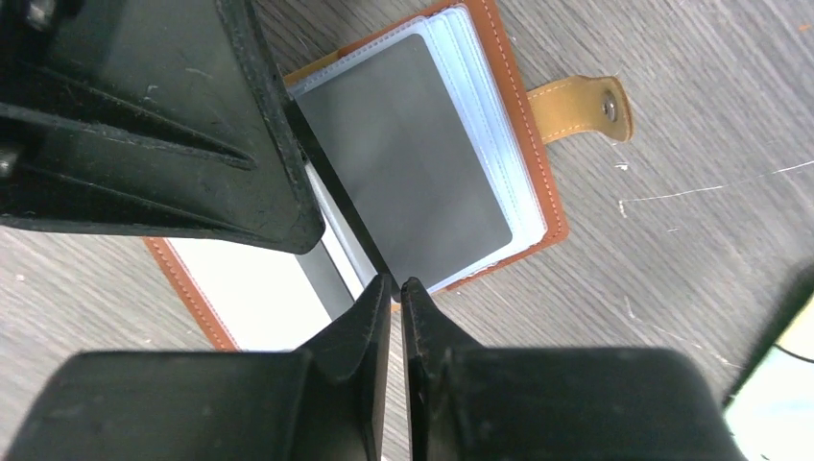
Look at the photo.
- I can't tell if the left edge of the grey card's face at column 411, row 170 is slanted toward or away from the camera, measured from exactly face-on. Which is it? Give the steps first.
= Normal (right, down, forward): [0.14, 0.24, -0.96]
Result: toward
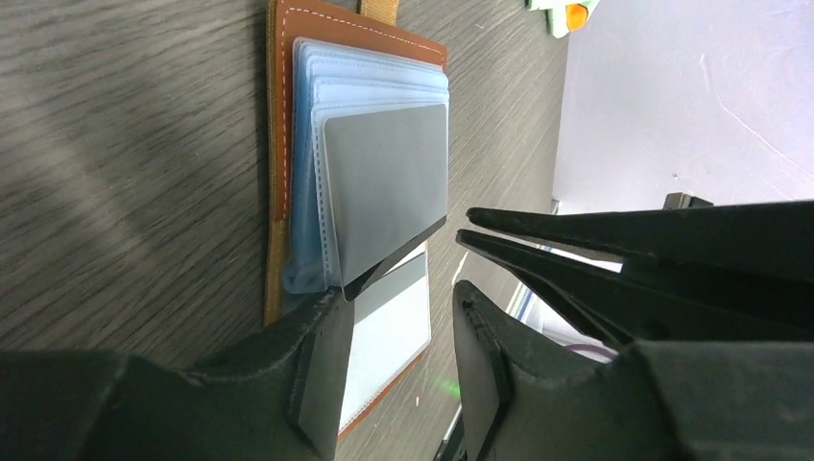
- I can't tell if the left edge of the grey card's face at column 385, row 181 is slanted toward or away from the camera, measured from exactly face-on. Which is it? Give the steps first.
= Normal (right, down, forward): [0.89, 0.15, -0.43]
Result: toward
